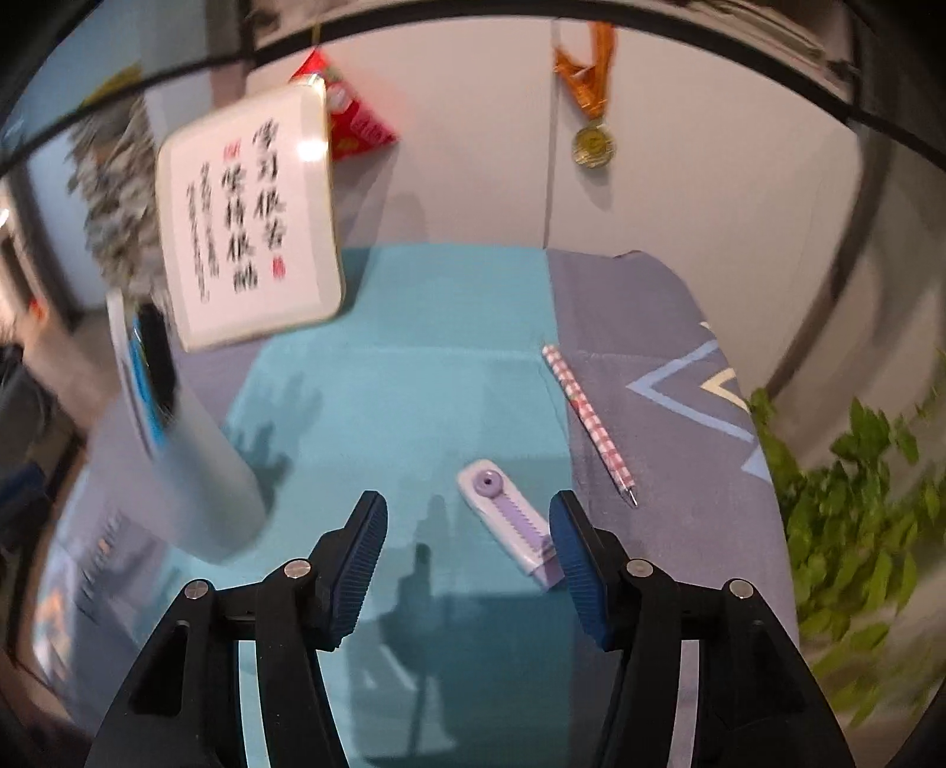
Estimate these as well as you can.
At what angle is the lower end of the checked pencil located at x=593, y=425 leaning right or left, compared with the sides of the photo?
right by 29°

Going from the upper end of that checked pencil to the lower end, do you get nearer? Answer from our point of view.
yes

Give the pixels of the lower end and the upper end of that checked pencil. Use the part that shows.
x=636, y=507 and x=545, y=345

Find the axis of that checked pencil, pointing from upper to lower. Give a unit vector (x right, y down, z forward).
[0.29, 0.72, -0.63]

